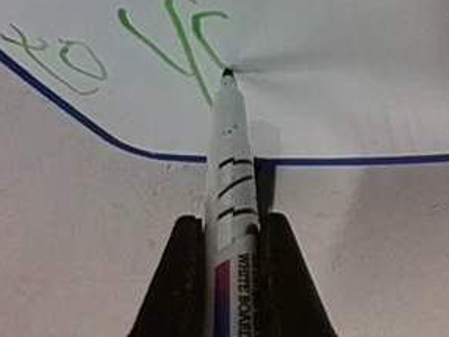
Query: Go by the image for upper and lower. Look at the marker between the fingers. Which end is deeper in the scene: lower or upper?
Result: upper
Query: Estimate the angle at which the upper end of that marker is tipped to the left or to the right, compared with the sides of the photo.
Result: left by 1 degree
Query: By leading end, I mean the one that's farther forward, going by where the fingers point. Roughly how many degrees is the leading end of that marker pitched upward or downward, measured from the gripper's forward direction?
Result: down by 9 degrees
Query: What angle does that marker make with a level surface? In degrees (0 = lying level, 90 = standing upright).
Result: 38 degrees
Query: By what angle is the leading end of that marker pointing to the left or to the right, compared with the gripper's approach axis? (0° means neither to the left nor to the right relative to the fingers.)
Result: left by 1 degree
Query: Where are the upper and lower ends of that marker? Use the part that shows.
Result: (228, 69) and (232, 336)
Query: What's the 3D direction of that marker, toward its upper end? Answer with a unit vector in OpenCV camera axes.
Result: x=0.00, y=-0.64, z=0.77
